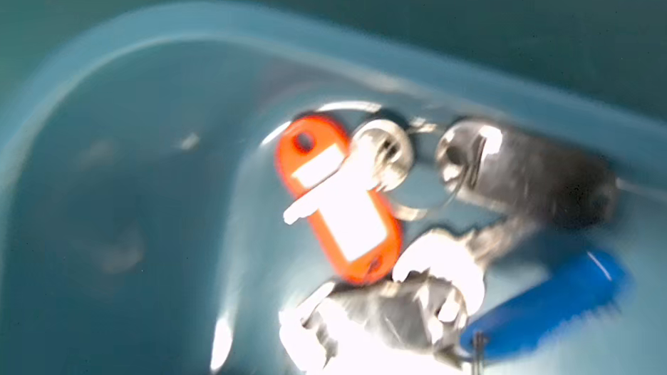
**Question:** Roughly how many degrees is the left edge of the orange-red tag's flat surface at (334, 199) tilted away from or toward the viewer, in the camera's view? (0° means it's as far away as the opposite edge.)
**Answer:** Away from the viewer by 23 deg

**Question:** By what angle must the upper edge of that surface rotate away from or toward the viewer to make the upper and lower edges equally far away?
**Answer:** Turn it away from the viewer by 8 deg

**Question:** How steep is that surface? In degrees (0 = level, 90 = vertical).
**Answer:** 3 deg

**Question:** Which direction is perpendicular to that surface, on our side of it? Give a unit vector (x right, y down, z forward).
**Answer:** (-0.38, 0.11, -0.92)

